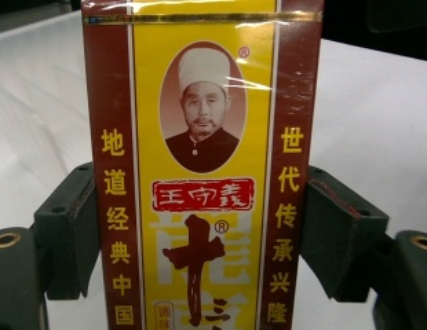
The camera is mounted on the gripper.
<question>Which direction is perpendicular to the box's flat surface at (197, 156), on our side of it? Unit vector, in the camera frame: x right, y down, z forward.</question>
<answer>x=0.15, y=0.25, z=-0.96</answer>
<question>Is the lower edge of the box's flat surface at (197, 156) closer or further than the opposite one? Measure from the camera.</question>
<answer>further</answer>
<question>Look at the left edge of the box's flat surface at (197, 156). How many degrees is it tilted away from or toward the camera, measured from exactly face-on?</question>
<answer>toward the camera by 6 degrees</answer>
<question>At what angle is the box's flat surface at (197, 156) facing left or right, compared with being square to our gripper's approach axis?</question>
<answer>0 degrees</answer>
